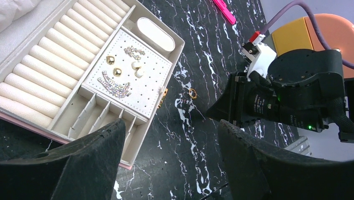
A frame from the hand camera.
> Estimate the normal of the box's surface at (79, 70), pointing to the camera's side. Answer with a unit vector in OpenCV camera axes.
[0.50, -0.27, -0.83]
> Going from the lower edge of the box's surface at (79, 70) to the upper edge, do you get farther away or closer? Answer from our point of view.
Farther away
